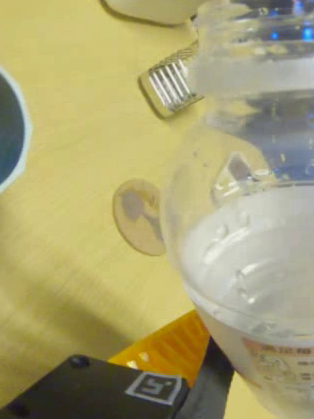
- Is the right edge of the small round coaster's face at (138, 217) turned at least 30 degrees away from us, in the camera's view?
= Yep.
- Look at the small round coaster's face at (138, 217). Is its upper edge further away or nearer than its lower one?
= Further away.
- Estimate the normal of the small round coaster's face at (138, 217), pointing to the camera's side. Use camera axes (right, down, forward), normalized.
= x=0.73, y=-0.36, z=-0.58
